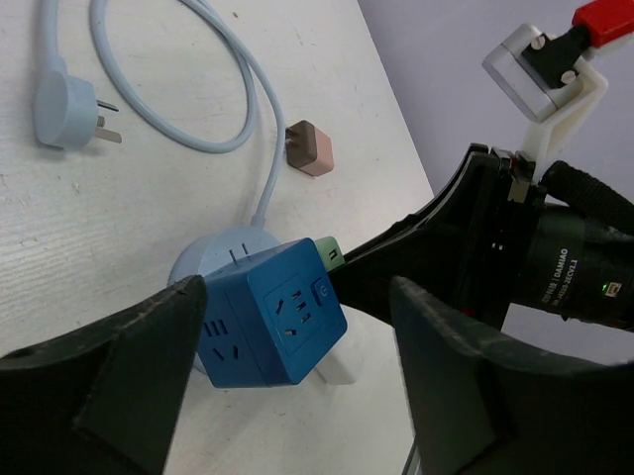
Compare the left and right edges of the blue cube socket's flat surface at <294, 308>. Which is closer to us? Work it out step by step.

Normal (right, down, forward): (0.75, -0.25, -0.62)
Result: left

